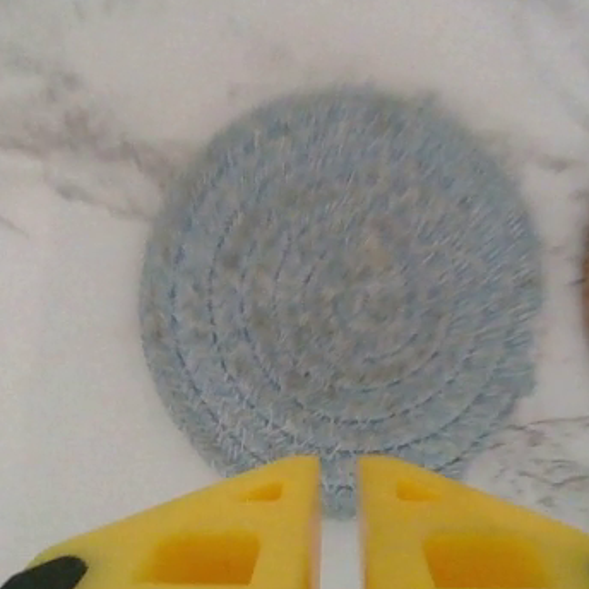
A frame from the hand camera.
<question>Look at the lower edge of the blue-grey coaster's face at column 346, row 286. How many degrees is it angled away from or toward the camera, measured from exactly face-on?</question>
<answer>1 deg toward</answer>
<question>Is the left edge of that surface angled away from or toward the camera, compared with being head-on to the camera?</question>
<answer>Toward</answer>
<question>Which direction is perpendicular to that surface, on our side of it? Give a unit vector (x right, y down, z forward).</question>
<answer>x=0.13, y=0.00, z=-0.99</answer>
